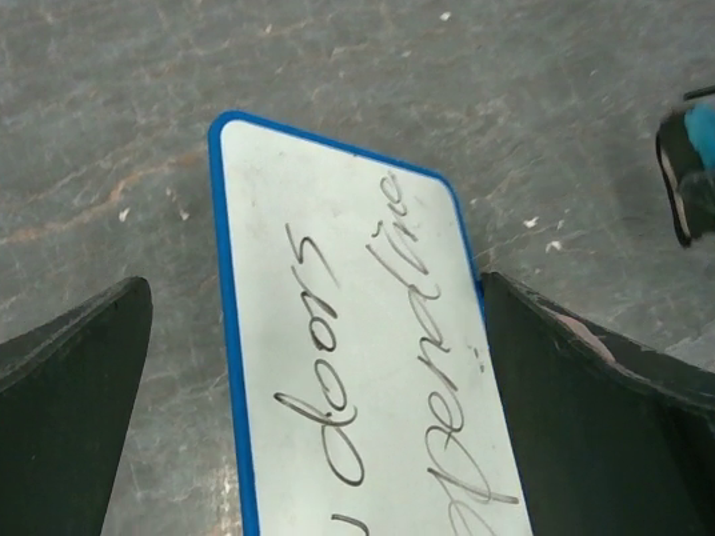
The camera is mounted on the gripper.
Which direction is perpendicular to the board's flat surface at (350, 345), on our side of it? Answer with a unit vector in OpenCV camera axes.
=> [0.70, -0.30, -0.65]
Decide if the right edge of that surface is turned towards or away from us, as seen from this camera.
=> away
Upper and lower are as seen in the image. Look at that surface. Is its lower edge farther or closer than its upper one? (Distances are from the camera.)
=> closer
